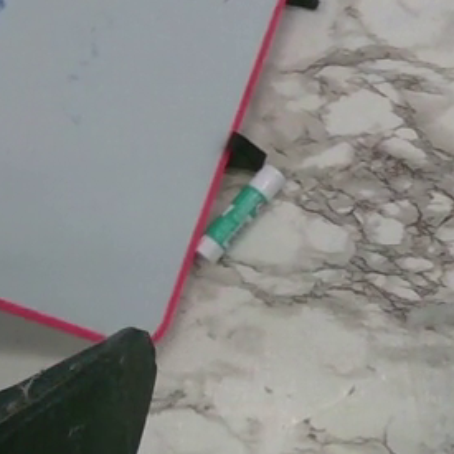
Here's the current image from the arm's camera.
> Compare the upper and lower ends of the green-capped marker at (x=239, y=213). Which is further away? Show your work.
Ends: lower (x=200, y=257); upper (x=278, y=169)
Axis, upper to lower (right, down, forward): (-0.65, 0.74, -0.18)
Result: Upper
